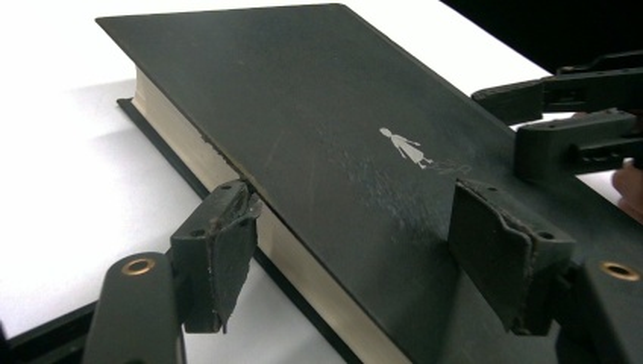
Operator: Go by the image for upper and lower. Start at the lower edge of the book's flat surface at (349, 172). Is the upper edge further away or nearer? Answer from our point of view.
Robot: further away
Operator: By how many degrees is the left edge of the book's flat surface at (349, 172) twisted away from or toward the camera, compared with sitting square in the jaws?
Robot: 16° toward the camera
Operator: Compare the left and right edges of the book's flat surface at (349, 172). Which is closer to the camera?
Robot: the left edge
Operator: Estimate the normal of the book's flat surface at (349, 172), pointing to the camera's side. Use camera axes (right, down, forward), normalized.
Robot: x=0.28, y=-0.61, z=-0.74
